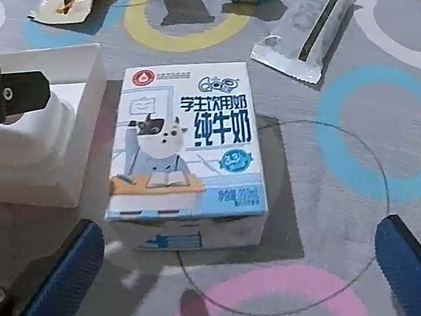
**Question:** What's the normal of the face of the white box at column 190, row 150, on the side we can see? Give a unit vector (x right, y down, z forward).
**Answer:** [-0.04, -0.51, -0.86]

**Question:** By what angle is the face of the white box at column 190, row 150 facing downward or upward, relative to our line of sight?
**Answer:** 32 degrees up

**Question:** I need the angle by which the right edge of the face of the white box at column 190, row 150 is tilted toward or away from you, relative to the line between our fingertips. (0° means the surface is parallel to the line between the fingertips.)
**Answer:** 2 degrees away

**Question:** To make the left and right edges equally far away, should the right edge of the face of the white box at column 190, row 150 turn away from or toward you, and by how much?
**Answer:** turn it 6 degrees away from me

